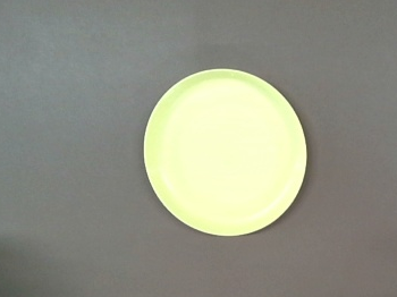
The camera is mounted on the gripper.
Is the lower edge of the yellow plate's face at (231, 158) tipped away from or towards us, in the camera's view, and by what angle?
4° away.
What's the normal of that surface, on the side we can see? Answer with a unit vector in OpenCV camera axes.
[-0.18, 0.05, -0.98]
